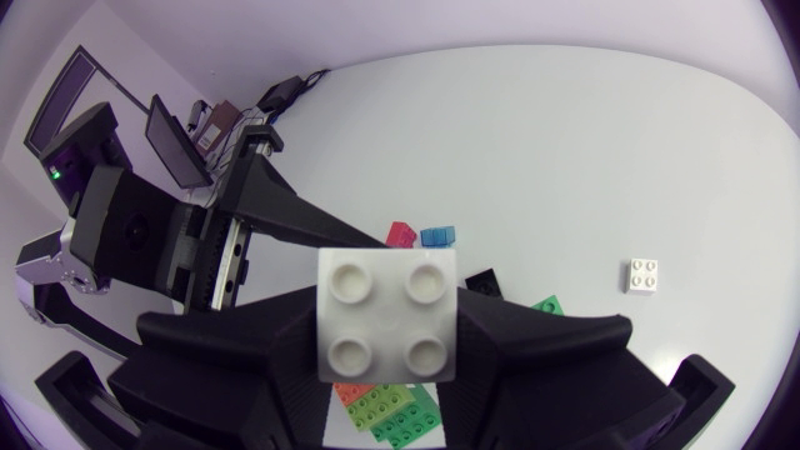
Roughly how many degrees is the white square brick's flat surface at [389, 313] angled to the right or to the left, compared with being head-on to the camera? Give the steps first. Normal (right, down, forward): (0.06, -0.13, -0.99)
Result: Right by 2 deg.
